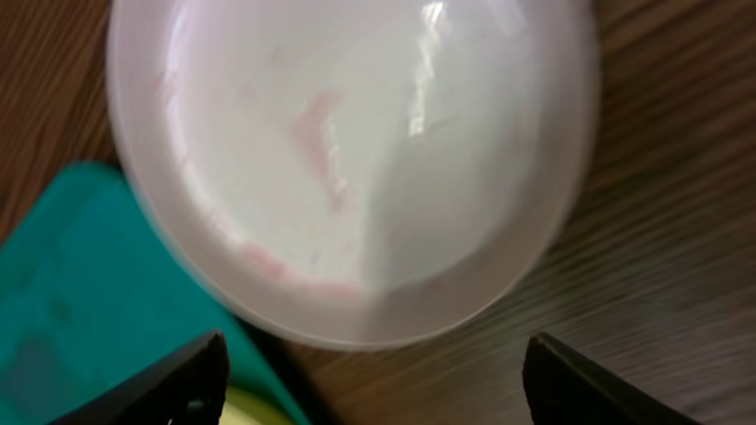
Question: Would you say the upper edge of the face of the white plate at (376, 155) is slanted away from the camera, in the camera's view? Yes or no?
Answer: No

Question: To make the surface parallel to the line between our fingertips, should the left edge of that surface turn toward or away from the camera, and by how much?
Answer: Turn it 14 degrees toward the camera

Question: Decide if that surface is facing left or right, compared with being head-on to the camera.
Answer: Left

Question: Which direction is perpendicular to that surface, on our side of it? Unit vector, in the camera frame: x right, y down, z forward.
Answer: x=-0.24, y=0.32, z=-0.91

